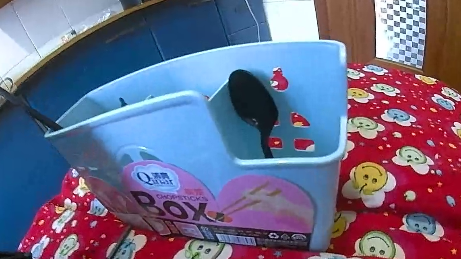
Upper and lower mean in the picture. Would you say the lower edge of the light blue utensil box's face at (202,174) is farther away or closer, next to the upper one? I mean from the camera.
farther away
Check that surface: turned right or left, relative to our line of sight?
left
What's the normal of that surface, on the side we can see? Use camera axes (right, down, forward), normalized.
(-0.28, 0.57, -0.77)
